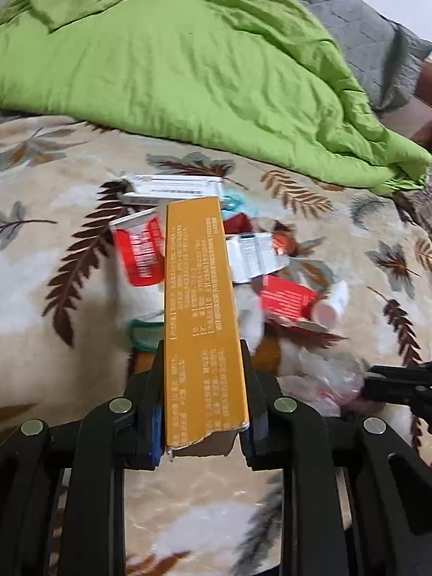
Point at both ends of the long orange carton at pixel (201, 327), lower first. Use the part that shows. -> (211, 455) and (192, 198)
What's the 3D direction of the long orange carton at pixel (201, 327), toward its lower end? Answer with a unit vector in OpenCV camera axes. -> (0.09, 0.76, -0.64)
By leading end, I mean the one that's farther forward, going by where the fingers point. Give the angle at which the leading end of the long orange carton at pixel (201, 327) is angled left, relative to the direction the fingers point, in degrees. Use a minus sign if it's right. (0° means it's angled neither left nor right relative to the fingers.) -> 4
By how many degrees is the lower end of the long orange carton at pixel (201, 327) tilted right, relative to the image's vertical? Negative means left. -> 4
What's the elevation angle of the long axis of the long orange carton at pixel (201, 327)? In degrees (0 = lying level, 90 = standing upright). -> 0 deg.
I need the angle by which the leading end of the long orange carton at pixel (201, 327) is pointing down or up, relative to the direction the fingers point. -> 32 deg up.
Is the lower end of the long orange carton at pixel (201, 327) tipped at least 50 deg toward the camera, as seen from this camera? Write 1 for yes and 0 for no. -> 0
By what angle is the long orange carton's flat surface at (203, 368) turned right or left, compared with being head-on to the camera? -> 8 deg left.
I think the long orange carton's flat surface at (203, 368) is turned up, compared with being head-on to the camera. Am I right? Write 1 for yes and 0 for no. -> 1
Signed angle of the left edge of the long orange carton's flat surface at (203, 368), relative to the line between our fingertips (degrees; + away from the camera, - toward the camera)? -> 8
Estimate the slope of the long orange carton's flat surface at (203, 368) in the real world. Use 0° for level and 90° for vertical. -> 24 deg.
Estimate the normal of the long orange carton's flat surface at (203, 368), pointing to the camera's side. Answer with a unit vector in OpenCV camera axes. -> (-0.09, -0.65, -0.76)
